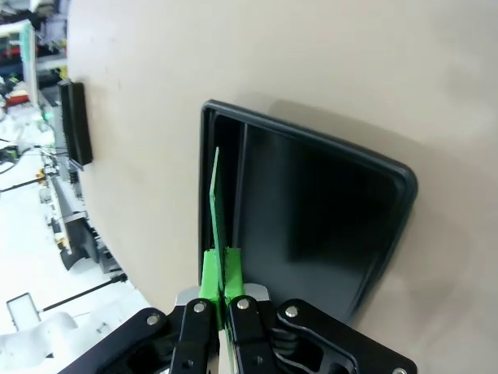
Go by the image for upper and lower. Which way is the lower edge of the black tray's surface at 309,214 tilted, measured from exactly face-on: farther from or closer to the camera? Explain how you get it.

Normal (right, down, forward): [-0.71, 0.26, -0.65]
Result: Farther from the camera

